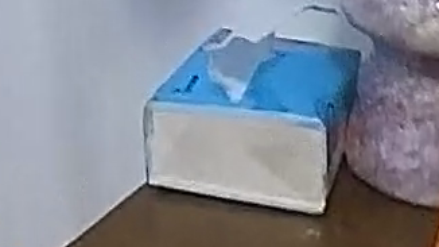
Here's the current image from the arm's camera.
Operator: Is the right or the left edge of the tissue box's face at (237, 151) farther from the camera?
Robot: left
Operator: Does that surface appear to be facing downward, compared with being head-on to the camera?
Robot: yes
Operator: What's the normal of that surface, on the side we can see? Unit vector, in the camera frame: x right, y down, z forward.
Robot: (-0.26, 0.35, -0.90)
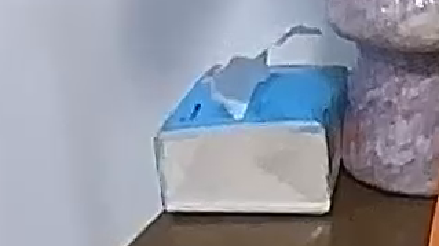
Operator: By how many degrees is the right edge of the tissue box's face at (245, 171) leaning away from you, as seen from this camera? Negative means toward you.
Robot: -11
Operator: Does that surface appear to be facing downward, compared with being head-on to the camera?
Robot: yes
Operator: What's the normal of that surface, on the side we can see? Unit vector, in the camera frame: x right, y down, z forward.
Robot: (-0.21, 0.30, -0.93)
